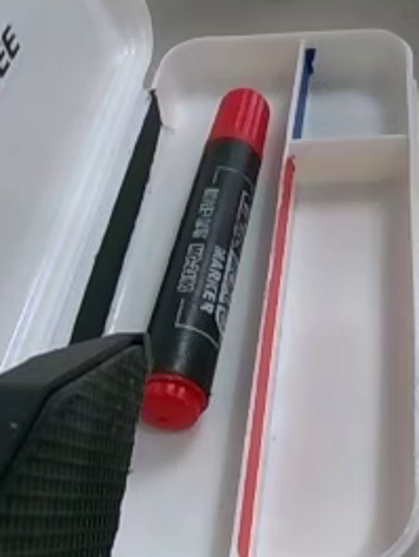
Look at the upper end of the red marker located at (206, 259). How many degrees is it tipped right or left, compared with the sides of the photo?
right by 14 degrees
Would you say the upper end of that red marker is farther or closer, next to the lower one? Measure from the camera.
farther
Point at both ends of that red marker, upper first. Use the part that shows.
(248, 88) and (165, 429)
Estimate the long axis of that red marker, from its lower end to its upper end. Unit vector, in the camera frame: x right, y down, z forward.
[0.17, -0.72, 0.67]
